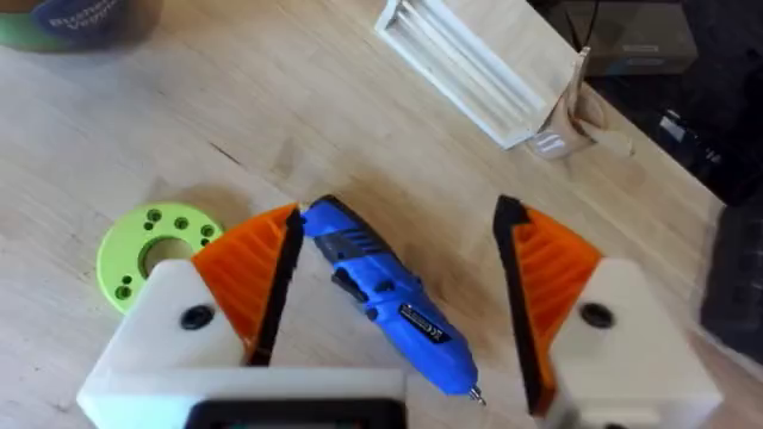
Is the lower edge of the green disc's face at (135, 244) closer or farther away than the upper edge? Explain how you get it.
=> Normal (right, down, forward): [0.31, -0.23, -0.92]
Result: Closer.
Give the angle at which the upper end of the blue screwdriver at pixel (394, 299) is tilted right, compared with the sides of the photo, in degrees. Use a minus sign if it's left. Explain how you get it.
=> Ends: upper (313, 202); lower (483, 405)
Result: -40
